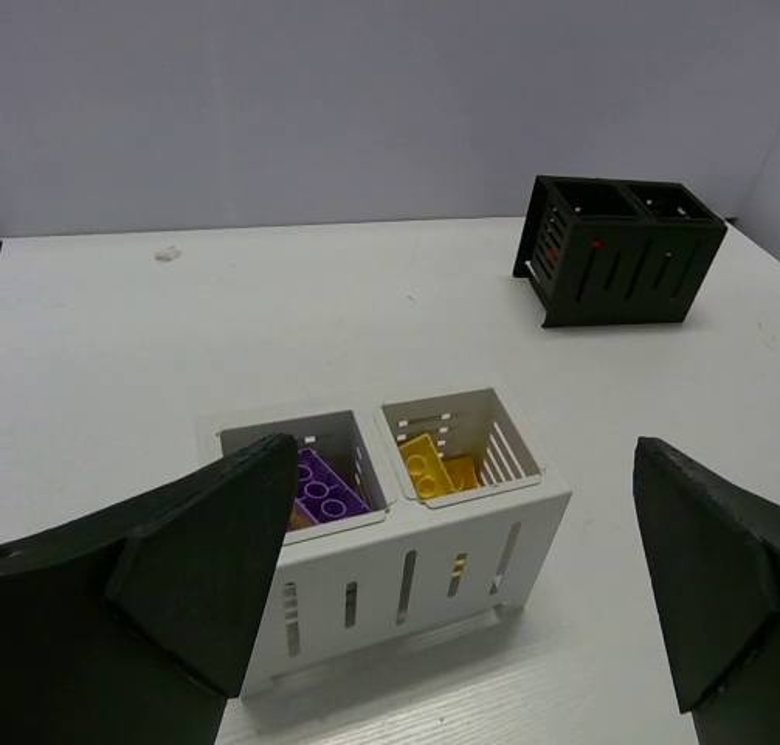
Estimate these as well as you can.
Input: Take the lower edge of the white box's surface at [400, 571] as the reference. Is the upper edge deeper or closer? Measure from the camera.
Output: closer
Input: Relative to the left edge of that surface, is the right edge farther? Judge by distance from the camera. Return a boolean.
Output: true
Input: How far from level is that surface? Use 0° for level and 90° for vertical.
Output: 88°
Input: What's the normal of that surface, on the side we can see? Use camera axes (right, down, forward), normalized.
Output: x=0.29, y=0.64, z=-0.71
